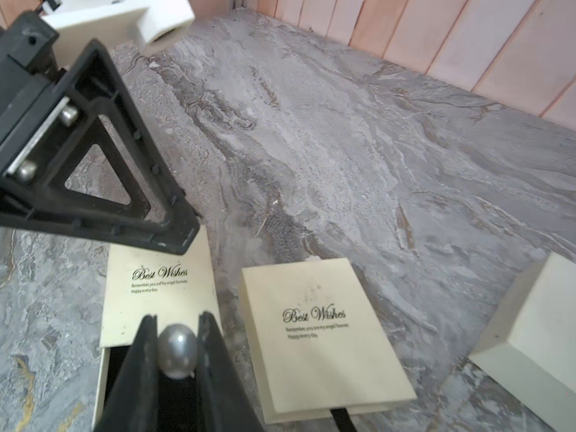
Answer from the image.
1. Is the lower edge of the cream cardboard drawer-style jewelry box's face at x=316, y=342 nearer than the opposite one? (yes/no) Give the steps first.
Normal (right, down, forward): x=0.23, y=-0.62, z=-0.75
Result: Yes
